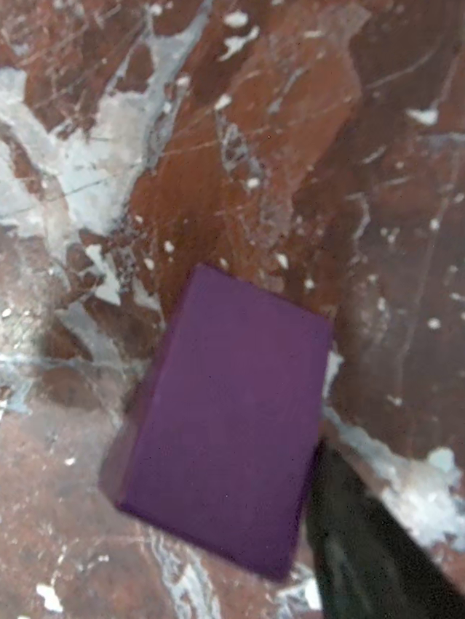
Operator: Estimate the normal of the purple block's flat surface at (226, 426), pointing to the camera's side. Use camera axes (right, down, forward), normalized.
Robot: x=0.33, y=-0.24, z=-0.91
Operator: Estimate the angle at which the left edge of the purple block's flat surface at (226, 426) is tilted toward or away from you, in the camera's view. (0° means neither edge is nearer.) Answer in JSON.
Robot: {"direction": "toward", "degrees": 19}
